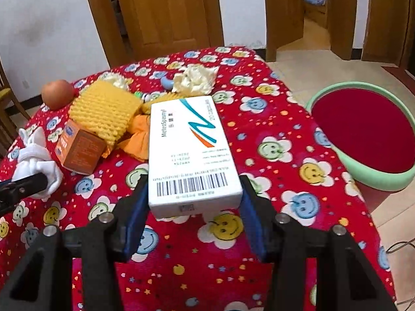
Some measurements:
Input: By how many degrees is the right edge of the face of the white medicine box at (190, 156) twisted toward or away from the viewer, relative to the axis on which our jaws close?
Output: 4° toward
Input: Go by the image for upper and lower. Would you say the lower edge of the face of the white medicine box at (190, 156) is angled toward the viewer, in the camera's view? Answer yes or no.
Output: yes
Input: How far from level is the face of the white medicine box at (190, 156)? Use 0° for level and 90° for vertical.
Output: 6°
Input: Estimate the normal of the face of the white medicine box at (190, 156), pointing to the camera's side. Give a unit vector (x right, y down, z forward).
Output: (-0.01, -0.61, -0.79)
